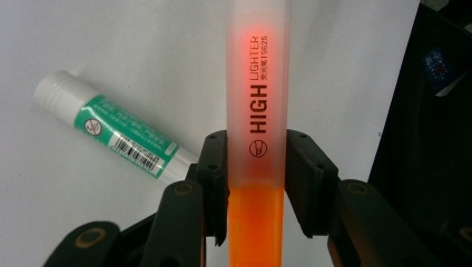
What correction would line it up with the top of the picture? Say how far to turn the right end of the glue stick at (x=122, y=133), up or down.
turn it 33 deg up
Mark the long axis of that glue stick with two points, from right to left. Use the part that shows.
(x=186, y=175) and (x=41, y=81)
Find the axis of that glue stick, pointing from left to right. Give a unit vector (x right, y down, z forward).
(0.82, 0.56, 0.12)
